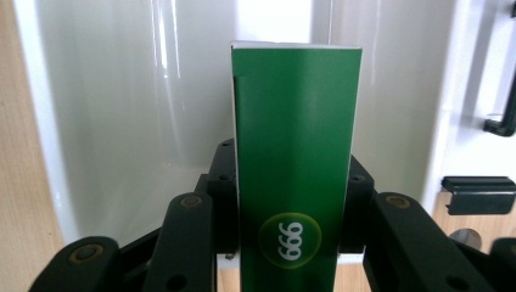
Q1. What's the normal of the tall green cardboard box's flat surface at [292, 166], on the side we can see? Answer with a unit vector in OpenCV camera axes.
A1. x=0.03, y=0.30, z=-0.95

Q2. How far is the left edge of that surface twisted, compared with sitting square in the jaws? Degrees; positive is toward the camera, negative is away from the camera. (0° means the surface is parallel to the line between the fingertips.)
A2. 1

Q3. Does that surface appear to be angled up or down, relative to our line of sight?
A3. down

